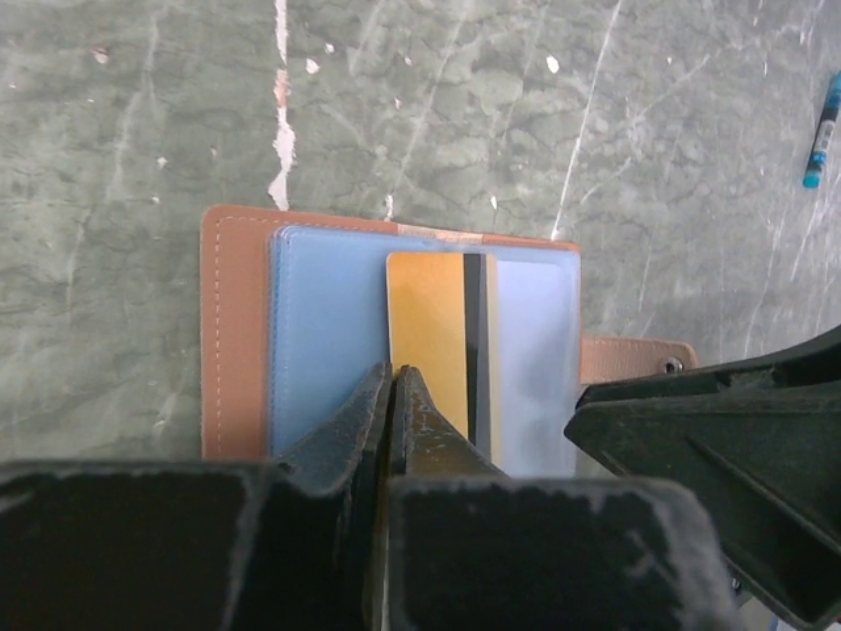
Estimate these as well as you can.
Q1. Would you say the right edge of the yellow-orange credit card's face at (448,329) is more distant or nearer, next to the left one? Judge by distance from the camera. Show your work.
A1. Normal (right, down, forward): (0.67, 0.03, -0.74)
Result: More distant.

